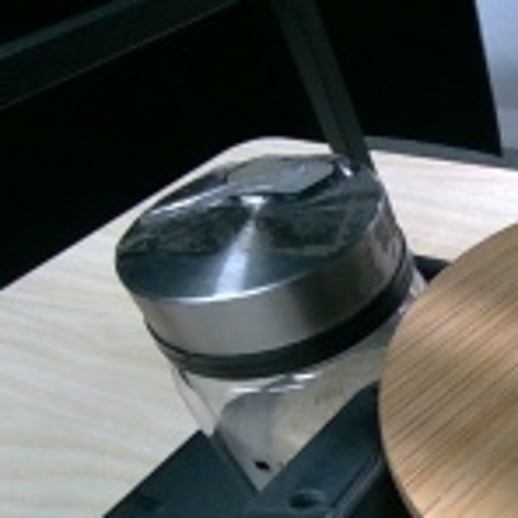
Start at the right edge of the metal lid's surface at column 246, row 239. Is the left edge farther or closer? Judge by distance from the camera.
Farther.
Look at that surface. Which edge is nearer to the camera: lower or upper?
Lower.
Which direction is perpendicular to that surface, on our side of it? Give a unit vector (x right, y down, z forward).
x=-0.34, y=-0.76, z=-0.55
